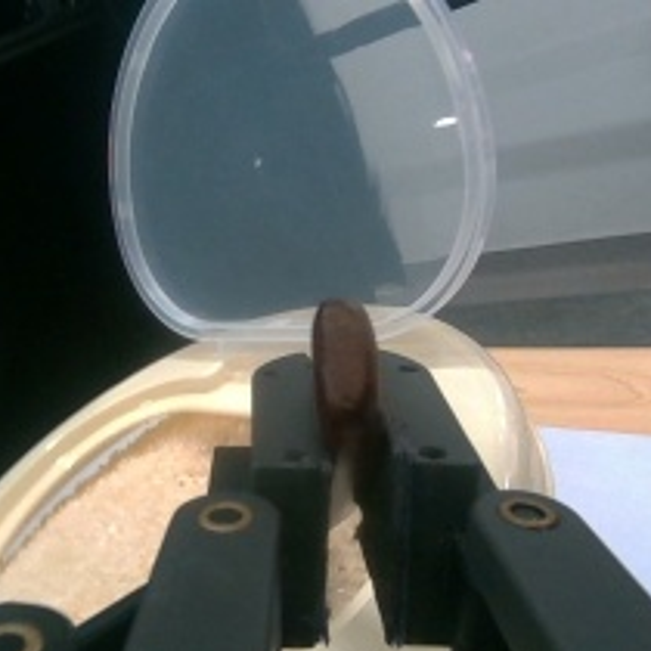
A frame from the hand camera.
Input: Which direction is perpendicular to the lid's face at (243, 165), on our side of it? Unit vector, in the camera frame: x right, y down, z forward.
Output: (-0.63, 0.21, -0.74)
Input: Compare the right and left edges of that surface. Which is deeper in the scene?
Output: Left.
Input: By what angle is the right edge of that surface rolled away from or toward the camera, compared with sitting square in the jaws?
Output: Toward by 44 degrees.
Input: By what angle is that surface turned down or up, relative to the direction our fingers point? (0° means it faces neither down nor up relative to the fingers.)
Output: Down by 3 degrees.
